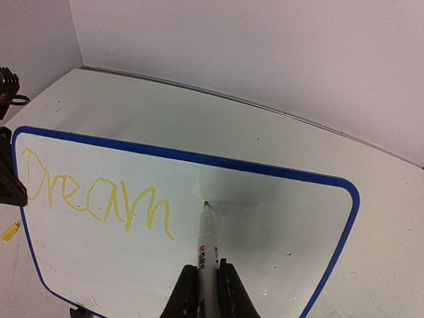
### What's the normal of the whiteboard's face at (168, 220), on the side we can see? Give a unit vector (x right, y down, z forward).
(-0.10, 0.26, -0.96)

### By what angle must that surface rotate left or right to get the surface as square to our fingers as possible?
Turn it 7 degrees right

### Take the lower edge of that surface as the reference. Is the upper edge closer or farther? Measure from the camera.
Closer

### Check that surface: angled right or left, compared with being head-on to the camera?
Left

